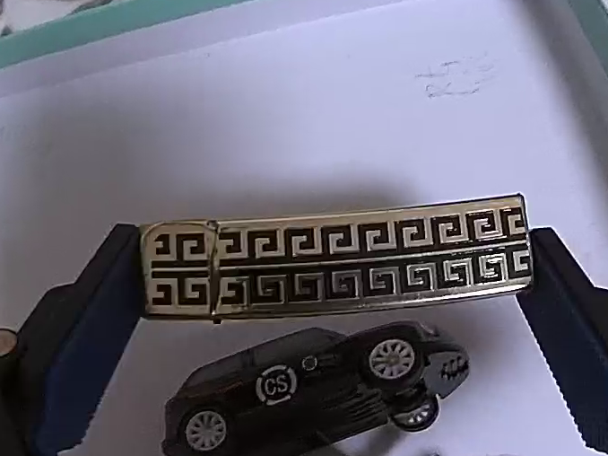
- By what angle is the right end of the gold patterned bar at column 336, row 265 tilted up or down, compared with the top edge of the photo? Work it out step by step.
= Ends: right column 529, row 240; left column 142, row 275
Result: 5° up
